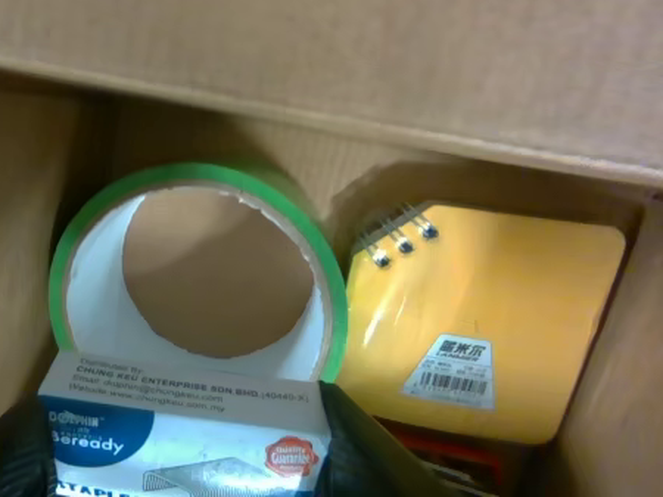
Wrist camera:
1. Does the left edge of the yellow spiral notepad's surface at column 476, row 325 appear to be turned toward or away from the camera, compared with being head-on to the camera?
Toward
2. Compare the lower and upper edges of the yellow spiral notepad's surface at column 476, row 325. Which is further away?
Lower
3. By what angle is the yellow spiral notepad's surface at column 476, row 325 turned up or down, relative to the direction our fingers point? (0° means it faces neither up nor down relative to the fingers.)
9° up
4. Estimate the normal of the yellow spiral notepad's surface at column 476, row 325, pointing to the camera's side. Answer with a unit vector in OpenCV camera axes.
x=0.10, y=0.29, z=-0.95
